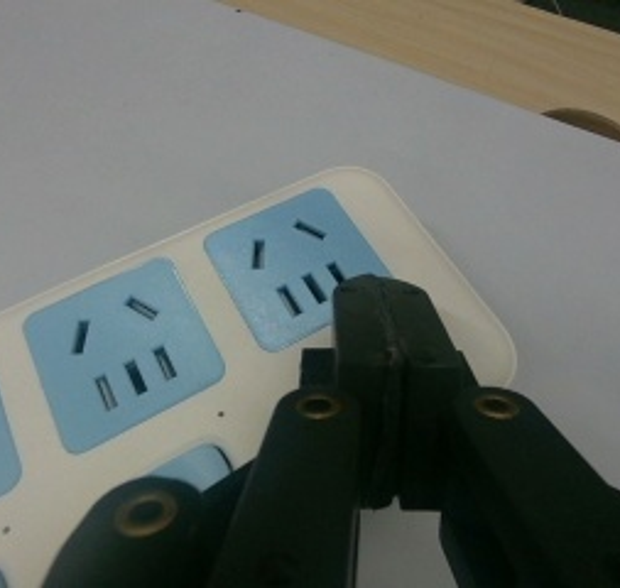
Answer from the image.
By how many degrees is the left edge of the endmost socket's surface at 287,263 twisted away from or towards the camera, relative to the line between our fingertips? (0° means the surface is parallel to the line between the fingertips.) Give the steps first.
Normal (right, down, forward): (0.00, -0.48, -0.88)
Line between the fingertips: (1.00, 0.01, -0.03)
Result: Towards by 1°.
